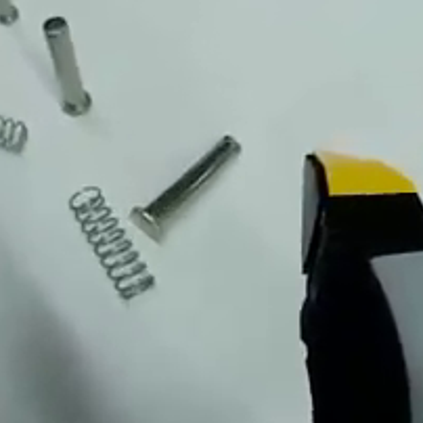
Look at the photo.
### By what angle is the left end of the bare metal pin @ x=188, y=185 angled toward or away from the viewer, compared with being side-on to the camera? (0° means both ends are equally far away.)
toward by 20°

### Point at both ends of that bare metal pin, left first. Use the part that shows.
x=140, y=228 and x=234, y=140

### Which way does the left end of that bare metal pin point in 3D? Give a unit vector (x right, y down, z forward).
(-0.65, 0.68, -0.34)

